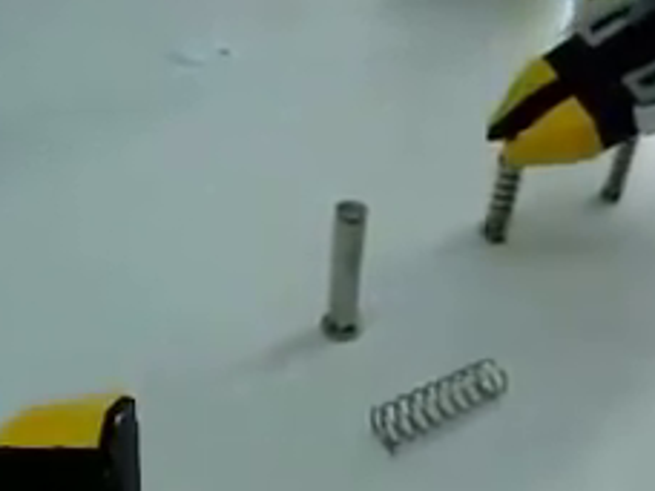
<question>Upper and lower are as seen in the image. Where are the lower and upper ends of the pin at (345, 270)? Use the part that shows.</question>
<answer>(339, 340) and (351, 199)</answer>
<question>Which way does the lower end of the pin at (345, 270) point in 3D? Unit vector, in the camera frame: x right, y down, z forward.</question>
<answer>[-0.06, 0.82, 0.57]</answer>
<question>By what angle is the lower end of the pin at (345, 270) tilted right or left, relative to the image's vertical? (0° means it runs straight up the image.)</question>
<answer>Left by 5 degrees</answer>
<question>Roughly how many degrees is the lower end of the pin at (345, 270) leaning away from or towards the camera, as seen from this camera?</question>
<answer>Away by 37 degrees</answer>
